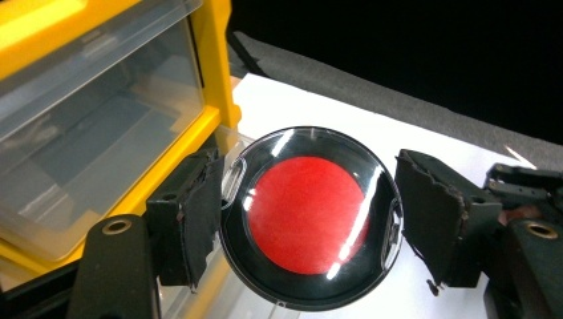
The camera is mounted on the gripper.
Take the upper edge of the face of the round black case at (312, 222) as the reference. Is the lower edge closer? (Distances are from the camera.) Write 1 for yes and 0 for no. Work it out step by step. Normal (right, down, forward): x=0.02, y=-0.39, z=-0.92
Result: 1
